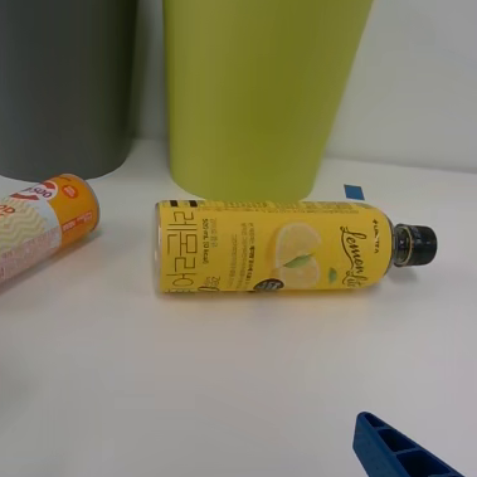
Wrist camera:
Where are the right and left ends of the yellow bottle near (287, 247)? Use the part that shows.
(436, 249) and (155, 246)
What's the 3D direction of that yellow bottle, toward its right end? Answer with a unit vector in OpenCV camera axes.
(0.96, 0.02, 0.27)
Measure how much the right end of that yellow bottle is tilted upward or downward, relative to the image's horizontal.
Down by 1 degree.
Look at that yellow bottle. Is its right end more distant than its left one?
Yes.
